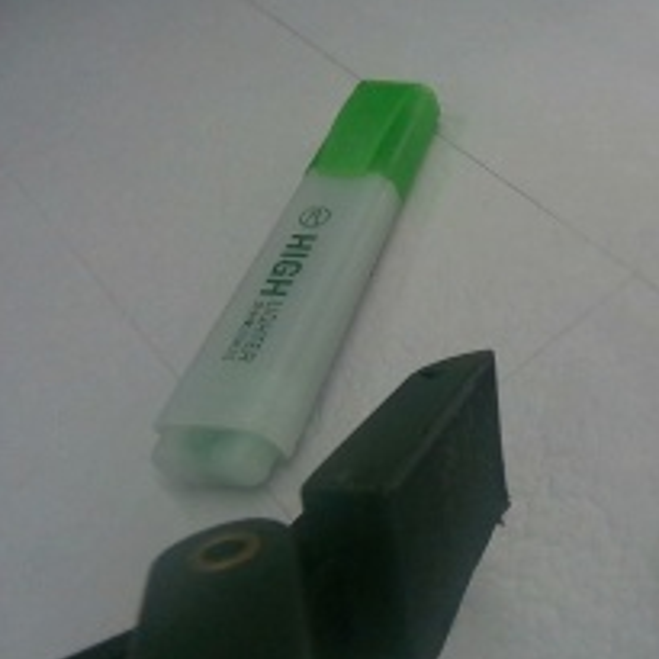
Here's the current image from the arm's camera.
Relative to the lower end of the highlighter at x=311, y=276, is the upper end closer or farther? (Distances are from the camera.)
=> farther
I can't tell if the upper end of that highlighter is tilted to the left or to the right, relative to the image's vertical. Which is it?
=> to the right
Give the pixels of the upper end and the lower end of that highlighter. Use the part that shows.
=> x=413, y=80 and x=204, y=485
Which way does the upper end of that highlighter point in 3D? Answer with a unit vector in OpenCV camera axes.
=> [0.34, -0.79, 0.51]
